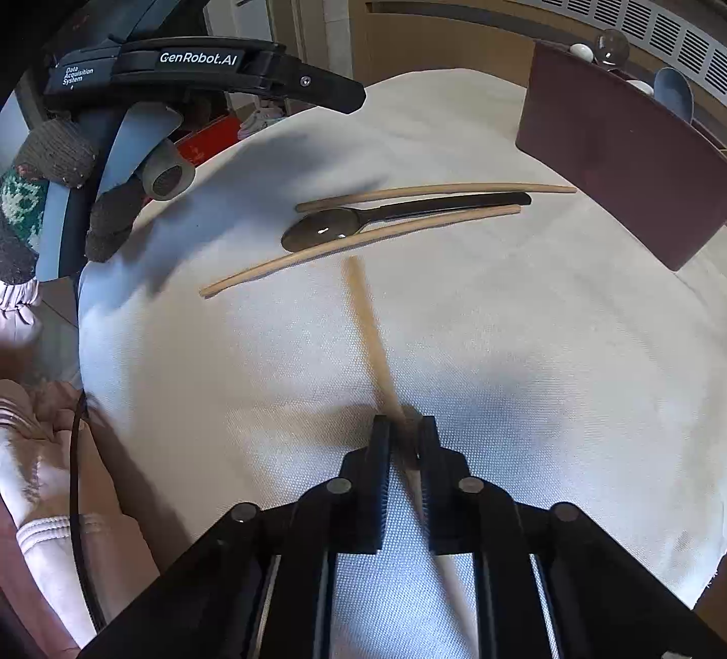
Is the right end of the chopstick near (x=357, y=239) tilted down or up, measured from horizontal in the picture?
up
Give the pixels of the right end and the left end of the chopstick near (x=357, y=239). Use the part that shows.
(x=522, y=206) and (x=199, y=294)
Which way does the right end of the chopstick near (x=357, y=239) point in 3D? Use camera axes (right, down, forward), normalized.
x=0.95, y=-0.30, z=0.05
